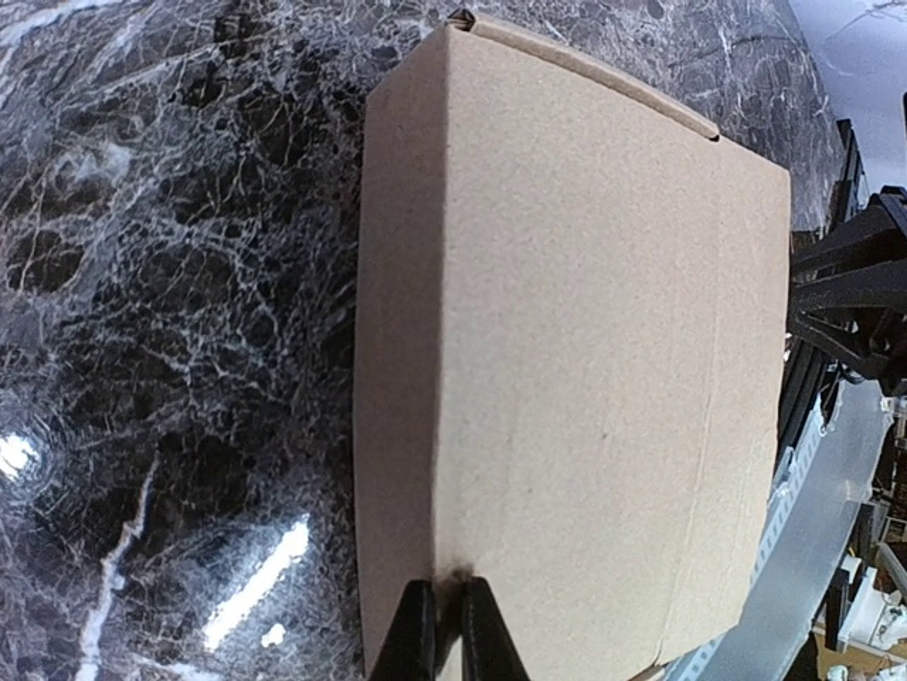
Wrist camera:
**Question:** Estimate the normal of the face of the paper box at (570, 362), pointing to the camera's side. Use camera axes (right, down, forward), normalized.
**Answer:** (0.48, 0.10, -0.87)

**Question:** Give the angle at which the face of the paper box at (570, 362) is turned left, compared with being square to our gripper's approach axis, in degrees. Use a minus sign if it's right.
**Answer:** -29

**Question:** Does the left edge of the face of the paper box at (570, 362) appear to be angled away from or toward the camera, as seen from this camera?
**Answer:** toward the camera

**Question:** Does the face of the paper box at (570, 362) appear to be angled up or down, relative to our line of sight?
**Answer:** down

